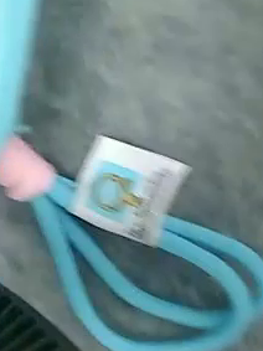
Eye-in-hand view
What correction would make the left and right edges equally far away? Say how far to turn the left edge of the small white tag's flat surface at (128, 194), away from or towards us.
turn it 21° away from us
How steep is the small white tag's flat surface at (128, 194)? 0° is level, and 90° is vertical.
3°
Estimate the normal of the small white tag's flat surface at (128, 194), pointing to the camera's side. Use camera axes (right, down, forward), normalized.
[0.36, 0.04, -0.93]
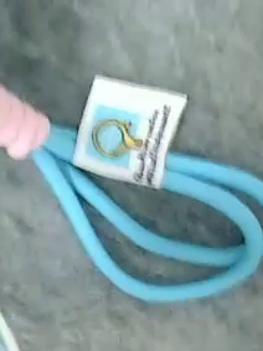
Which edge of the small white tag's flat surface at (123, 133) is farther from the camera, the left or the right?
right
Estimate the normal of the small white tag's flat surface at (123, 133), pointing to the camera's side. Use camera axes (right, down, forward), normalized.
[0.18, -0.03, -0.98]
